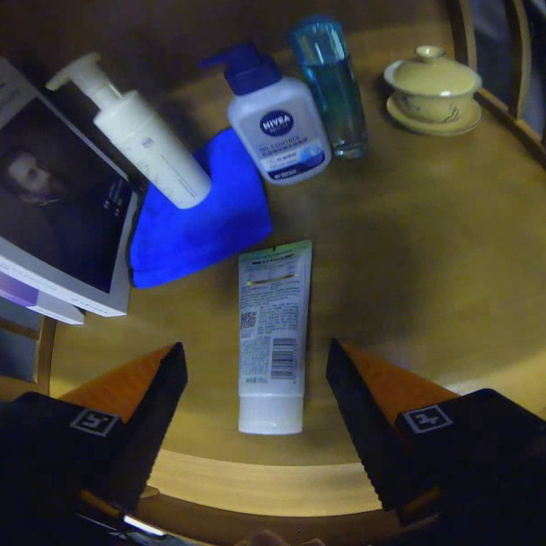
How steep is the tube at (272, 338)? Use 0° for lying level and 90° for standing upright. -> 1 deg
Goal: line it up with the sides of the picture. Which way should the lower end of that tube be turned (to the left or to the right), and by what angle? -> turn it right by 2 deg
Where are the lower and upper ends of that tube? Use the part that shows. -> (268, 435) and (274, 239)
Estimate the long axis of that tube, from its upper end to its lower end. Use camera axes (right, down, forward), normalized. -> (-0.01, 0.93, -0.36)
